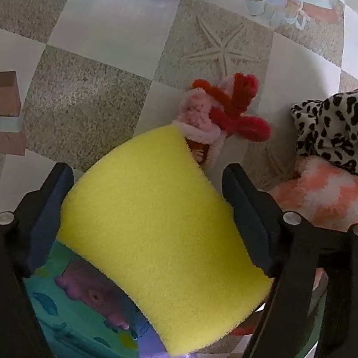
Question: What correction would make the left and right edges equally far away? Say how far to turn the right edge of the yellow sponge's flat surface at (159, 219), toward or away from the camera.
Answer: Turn it toward the camera by 7°.

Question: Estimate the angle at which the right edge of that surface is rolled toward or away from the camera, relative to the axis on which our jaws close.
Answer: Away from the camera by 3°.

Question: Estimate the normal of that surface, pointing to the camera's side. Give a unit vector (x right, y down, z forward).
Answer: [0.18, -0.24, -0.95]

